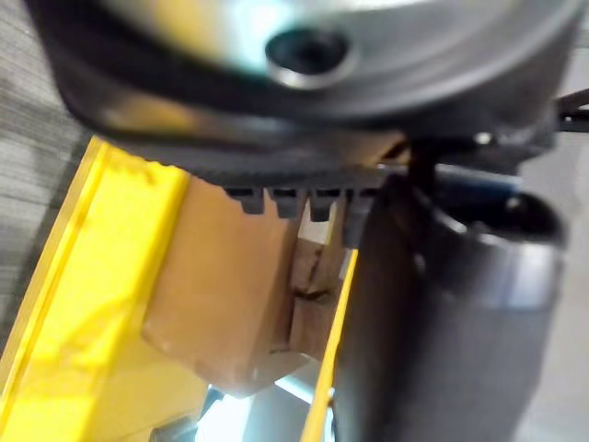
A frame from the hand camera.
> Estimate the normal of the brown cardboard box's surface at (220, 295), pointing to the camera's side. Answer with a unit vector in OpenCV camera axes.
[-0.46, -0.15, -0.88]
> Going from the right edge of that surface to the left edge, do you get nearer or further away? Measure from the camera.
Further away
